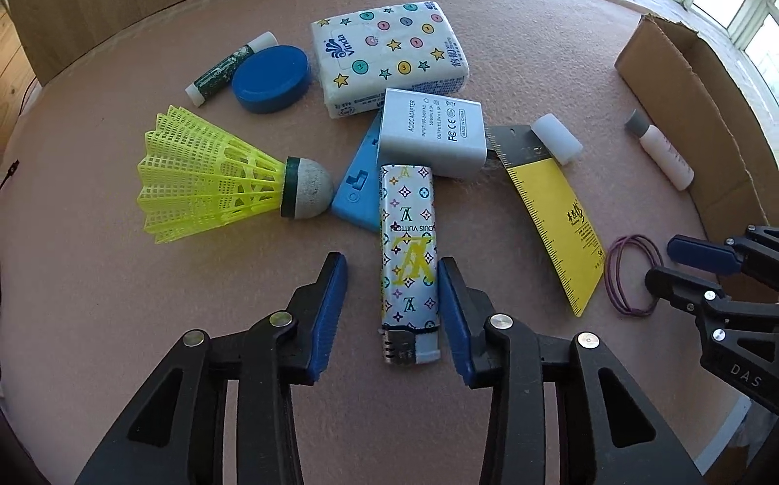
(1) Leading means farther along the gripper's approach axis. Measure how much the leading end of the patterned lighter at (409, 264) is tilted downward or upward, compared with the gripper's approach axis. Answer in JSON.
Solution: {"direction": "up", "degrees": 54}
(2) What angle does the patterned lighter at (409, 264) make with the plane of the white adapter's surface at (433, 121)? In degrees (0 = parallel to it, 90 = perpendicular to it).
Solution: 6 deg
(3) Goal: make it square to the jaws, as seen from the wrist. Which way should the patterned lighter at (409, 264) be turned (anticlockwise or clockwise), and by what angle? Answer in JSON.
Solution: {"turn": "clockwise", "degrees": 1}
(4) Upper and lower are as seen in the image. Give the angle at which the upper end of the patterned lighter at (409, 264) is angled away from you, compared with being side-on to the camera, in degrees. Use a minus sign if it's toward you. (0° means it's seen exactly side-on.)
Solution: 6
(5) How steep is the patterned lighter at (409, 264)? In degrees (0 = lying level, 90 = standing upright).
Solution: 5 deg
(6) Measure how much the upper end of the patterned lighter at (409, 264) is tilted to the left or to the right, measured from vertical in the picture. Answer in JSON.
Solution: {"direction": "left", "degrees": 1}
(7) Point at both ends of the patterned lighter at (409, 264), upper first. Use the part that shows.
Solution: (406, 164) and (410, 364)
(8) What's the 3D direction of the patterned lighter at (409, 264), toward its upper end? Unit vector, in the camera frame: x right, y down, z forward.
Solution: (-0.01, -0.99, 0.16)
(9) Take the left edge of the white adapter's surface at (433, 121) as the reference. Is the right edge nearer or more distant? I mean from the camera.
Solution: more distant
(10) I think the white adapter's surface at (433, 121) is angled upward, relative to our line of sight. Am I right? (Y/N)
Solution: Y
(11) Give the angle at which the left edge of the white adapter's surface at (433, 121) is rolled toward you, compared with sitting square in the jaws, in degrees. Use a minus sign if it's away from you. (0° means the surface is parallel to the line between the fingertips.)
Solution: 5
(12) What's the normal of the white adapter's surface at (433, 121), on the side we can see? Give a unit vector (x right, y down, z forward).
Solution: (0.10, -0.26, -0.96)
